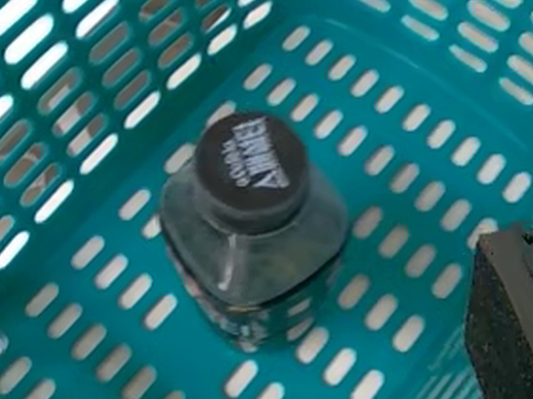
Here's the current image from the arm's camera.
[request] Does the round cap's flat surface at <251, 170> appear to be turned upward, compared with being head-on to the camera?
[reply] Yes.
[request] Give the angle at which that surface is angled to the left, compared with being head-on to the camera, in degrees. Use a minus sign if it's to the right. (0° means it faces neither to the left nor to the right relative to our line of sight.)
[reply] 2
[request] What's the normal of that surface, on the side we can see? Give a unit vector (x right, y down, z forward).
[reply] x=-0.01, y=-0.40, z=-0.92
